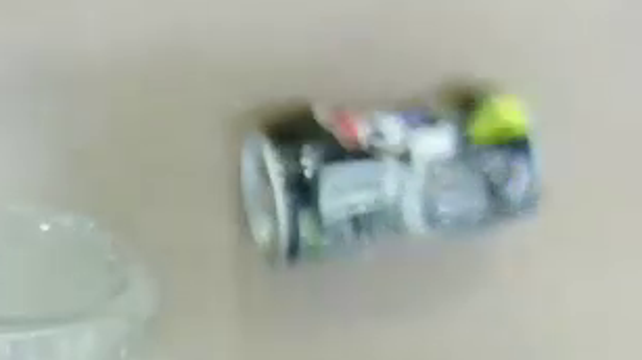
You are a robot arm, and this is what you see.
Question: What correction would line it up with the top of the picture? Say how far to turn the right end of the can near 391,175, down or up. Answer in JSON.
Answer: {"turn": "down", "degrees": 7}

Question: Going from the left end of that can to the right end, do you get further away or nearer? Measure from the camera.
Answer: Further away

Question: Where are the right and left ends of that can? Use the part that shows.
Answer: 537,157 and 243,196

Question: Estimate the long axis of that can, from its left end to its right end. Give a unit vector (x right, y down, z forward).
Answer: [0.93, -0.14, 0.35]

